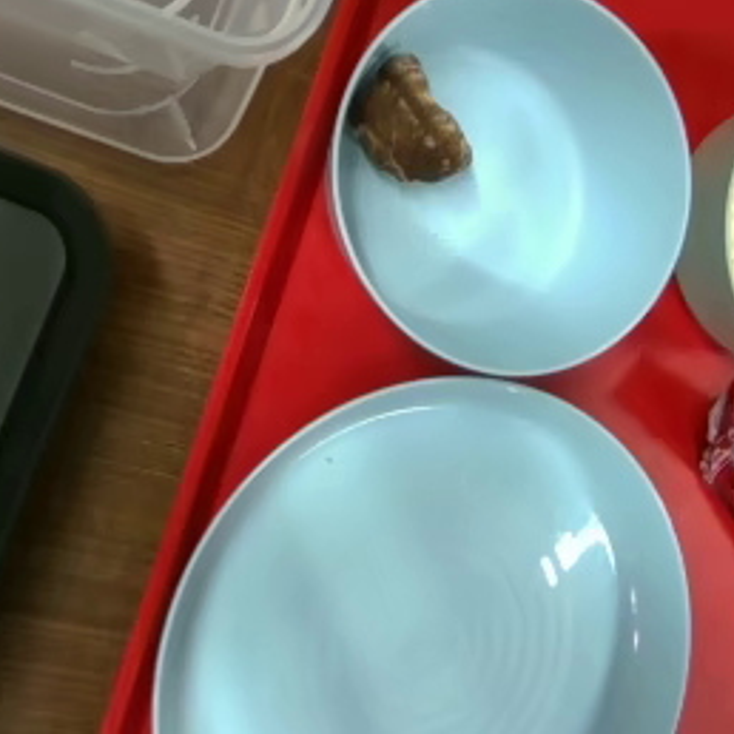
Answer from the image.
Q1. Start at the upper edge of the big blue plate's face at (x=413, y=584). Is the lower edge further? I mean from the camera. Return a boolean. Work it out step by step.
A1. Normal (right, down, forward): [0.32, 0.13, -0.94]
Result: True

